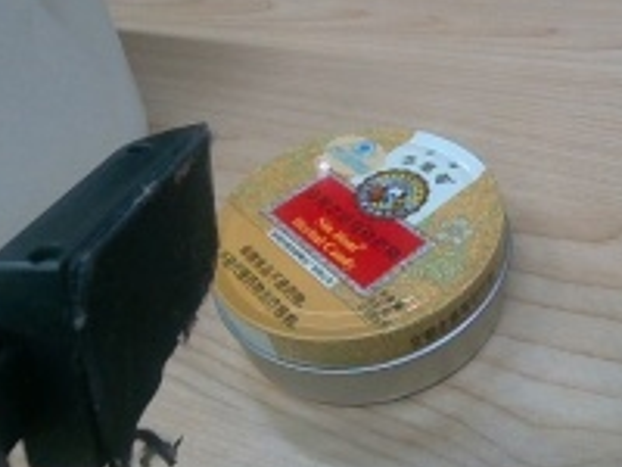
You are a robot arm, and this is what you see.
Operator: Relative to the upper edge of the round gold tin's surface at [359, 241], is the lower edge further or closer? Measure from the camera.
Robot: closer
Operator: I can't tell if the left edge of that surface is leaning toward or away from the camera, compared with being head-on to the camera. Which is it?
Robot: away from the camera
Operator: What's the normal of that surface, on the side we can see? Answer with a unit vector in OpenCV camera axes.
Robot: [-0.20, -0.71, -0.68]
